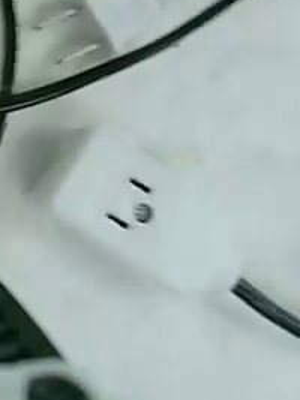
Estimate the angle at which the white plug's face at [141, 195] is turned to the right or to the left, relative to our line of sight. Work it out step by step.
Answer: Normal (right, down, forward): x=0.41, y=-0.06, z=-0.91
Result: Right by 24 degrees.
